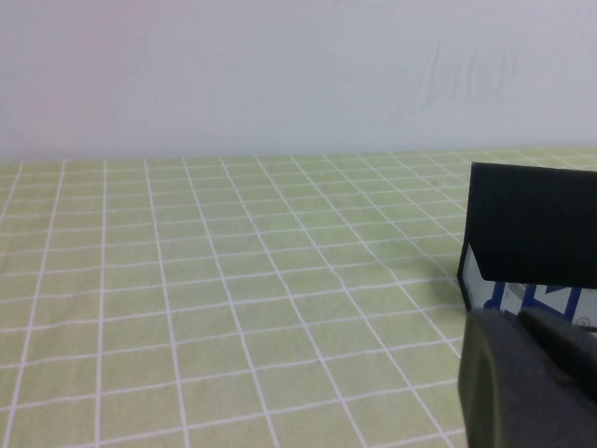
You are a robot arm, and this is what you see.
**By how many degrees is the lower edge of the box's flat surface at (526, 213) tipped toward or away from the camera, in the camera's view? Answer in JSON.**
{"direction": "toward", "degrees": 6}

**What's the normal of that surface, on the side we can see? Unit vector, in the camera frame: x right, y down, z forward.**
[-0.03, -0.08, -1.00]

